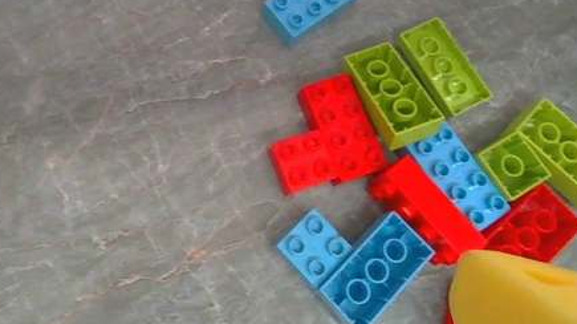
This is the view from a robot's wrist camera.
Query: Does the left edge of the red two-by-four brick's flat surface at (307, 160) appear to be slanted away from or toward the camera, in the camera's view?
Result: toward
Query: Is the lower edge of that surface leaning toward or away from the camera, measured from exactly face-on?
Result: toward
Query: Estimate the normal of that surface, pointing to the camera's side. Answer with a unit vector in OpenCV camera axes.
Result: [0.18, -0.18, -0.97]
